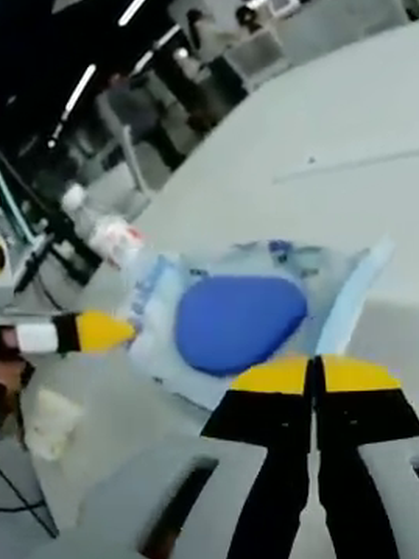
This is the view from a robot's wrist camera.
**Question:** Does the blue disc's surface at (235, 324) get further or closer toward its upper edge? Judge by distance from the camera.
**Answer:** further

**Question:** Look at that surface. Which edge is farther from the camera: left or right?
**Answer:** the left edge

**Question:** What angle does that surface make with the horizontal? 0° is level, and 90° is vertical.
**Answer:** 5 degrees

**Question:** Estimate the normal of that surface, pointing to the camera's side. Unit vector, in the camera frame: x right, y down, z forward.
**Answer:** x=-0.61, y=-0.56, z=-0.56

